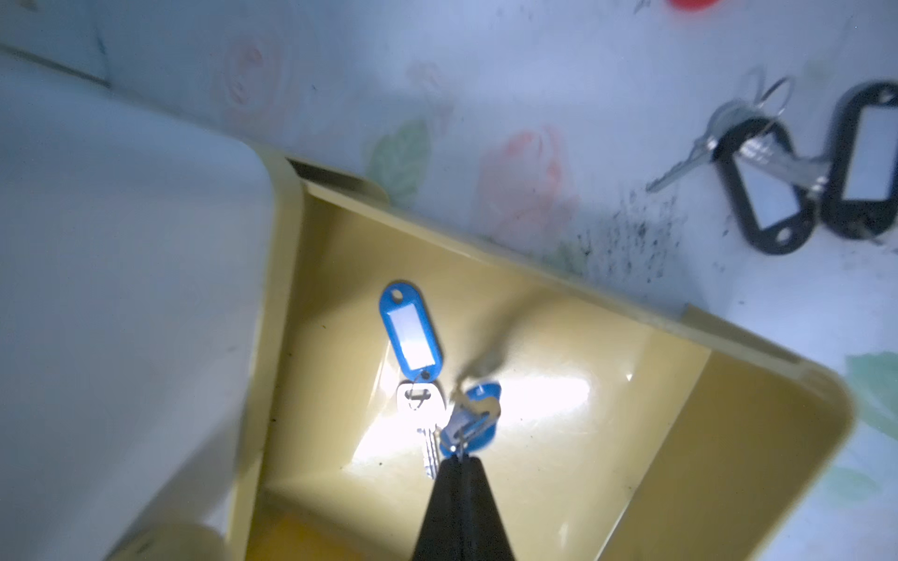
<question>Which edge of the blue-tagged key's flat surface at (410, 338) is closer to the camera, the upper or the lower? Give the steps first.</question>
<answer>Normal (right, down, forward): (-0.17, 0.18, -0.97)
Result: the upper edge</answer>
